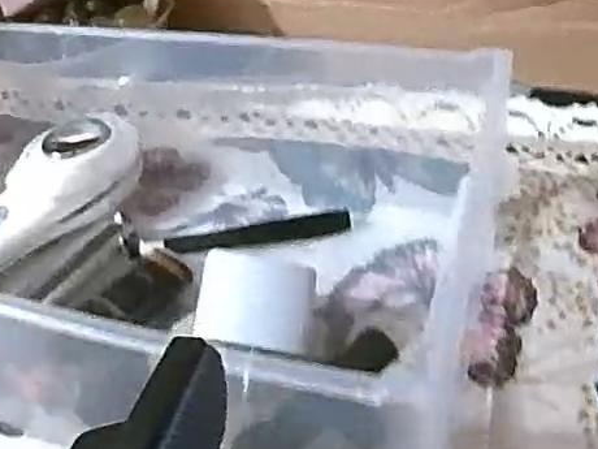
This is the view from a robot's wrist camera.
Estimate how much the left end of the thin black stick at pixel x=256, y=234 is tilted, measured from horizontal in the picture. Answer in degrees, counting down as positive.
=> 8
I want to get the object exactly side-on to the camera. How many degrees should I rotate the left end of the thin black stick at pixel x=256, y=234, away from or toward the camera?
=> Turn it 3° toward the camera
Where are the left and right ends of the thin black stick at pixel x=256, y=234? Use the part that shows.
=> x=162, y=247 and x=351, y=220
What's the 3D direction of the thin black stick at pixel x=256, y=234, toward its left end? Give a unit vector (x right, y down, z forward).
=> x=-0.99, y=0.15, z=0.01
